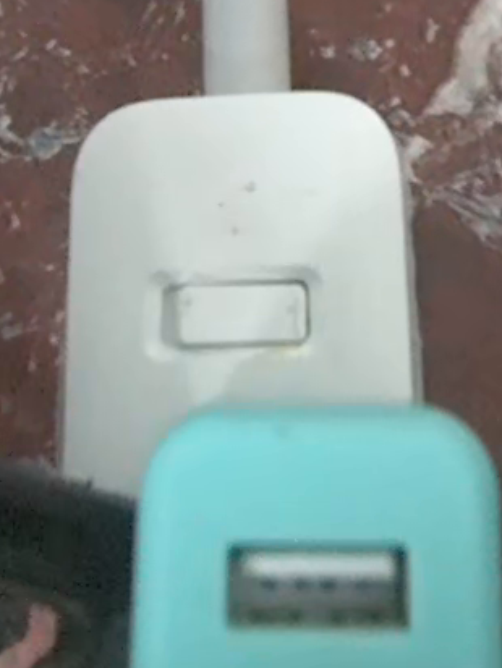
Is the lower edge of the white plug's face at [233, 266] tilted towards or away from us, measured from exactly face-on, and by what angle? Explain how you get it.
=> Normal (right, down, forward): [-0.14, -0.05, -0.99]
Result: 6 deg towards
